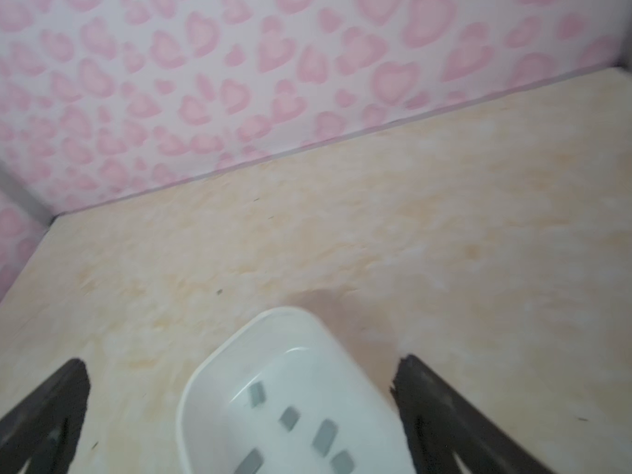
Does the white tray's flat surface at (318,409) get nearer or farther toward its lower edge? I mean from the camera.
nearer
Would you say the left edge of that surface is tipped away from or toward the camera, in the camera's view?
away from the camera
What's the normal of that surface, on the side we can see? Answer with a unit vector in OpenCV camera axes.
[-0.24, -0.58, -0.78]
